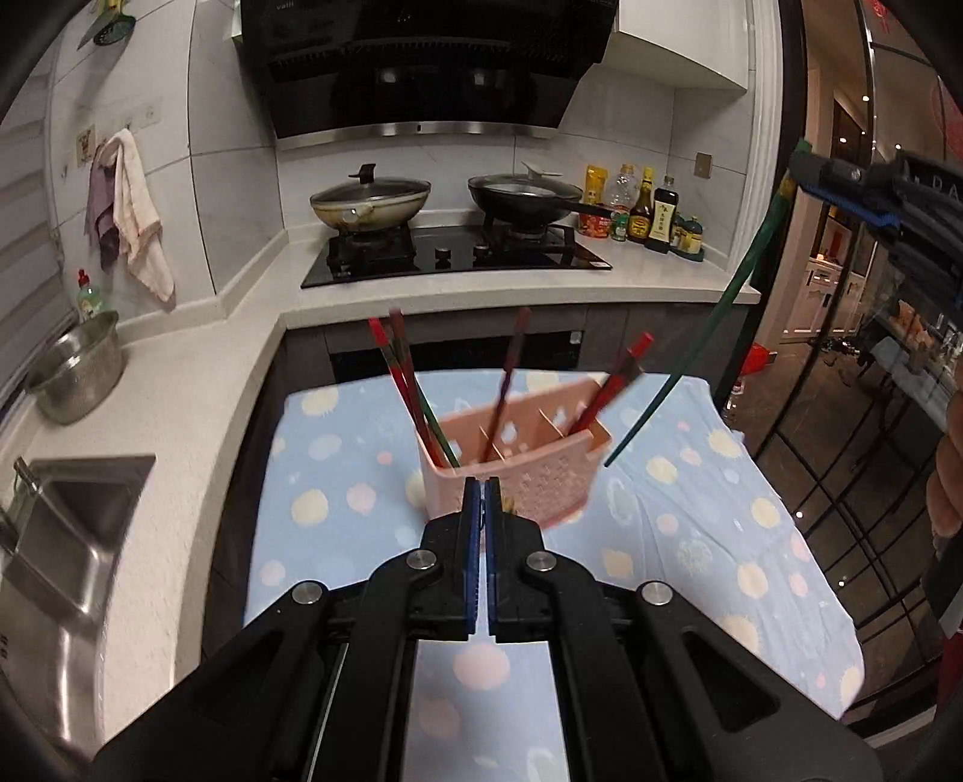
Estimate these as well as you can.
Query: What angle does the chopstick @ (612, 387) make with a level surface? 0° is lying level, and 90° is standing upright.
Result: 67°
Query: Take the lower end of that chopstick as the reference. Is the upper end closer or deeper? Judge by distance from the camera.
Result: closer
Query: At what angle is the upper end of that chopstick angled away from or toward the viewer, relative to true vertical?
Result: 12° away
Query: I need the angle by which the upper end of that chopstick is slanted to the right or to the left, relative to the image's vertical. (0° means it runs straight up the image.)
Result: 39° right
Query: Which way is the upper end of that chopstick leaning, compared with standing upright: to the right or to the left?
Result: right
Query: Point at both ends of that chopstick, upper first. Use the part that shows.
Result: (652, 335) and (571, 437)
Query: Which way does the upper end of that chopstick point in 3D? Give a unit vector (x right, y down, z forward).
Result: [0.43, -0.72, -0.55]
